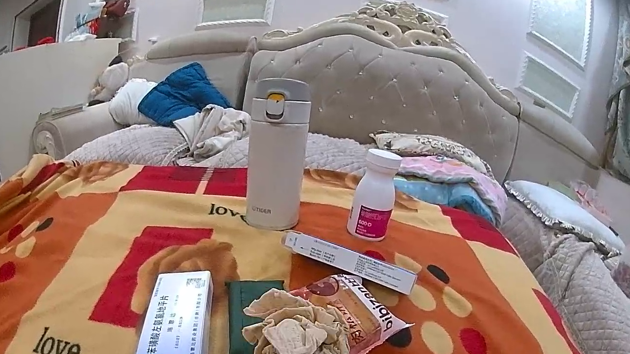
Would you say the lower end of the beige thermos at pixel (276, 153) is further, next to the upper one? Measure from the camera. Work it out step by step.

Ends: lower (272, 230); upper (283, 78)
Axis, upper to lower (right, down, forward): (-0.12, 0.94, 0.33)
Result: yes

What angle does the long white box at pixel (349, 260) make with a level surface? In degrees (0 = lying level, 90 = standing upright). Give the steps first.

Ends: right (413, 286); left (284, 237)
Axis, left to right (right, down, forward): (0.92, 0.27, -0.28)
Up: (0.14, -0.93, -0.33)
Result: 2 degrees

